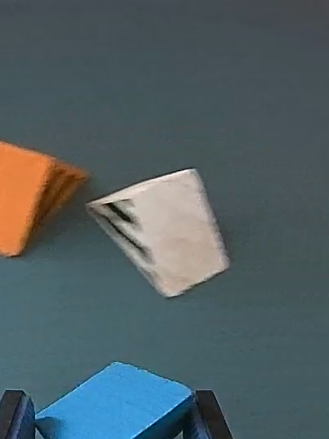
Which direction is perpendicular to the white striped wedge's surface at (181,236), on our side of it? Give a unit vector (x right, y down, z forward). x=0.47, y=-0.05, z=-0.88
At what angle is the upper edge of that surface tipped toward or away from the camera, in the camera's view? 1° away from the camera
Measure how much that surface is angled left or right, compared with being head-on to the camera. 30° right
